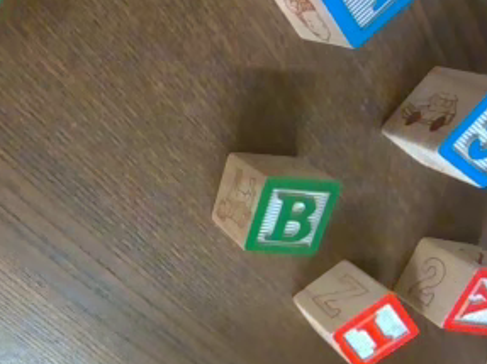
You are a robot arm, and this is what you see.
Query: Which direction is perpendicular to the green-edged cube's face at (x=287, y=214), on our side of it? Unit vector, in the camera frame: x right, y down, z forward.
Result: (0.43, 0.35, -0.84)
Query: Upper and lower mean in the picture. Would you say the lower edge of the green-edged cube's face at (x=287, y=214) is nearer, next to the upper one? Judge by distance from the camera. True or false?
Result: False
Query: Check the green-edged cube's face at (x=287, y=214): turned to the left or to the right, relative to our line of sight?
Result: To the right
